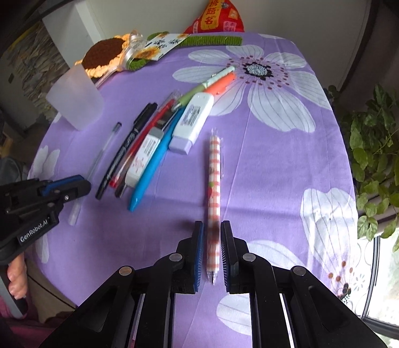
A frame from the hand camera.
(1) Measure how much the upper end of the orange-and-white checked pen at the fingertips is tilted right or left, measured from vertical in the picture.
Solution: 1° right
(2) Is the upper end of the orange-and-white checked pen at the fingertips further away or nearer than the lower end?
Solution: further away
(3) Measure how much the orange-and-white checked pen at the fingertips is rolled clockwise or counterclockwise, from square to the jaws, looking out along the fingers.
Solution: 1° clockwise
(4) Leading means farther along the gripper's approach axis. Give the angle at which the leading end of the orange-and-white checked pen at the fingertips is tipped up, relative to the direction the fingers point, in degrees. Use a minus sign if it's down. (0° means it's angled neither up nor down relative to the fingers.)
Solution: 54
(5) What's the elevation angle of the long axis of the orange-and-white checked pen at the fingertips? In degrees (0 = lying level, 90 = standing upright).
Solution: 1°
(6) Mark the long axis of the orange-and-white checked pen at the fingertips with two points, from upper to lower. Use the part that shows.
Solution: 215,132 and 212,283
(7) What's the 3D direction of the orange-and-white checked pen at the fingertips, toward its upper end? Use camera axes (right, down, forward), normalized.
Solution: [0.05, -0.91, 0.41]
